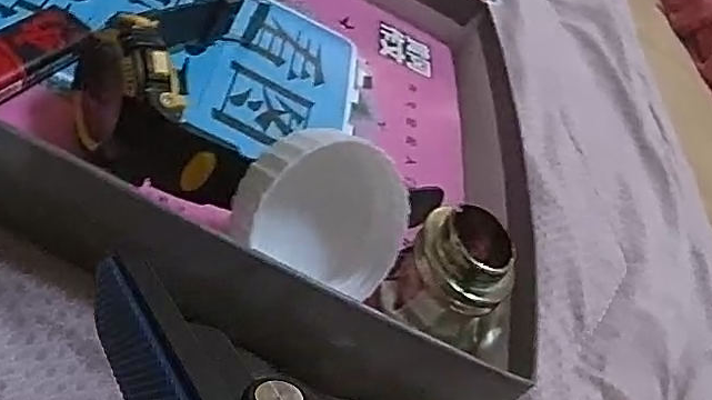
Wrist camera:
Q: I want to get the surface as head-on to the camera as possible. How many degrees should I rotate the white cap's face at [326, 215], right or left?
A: turn it 31° left
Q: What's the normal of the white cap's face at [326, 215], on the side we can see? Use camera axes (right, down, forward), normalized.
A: (0.53, 0.27, -0.80)
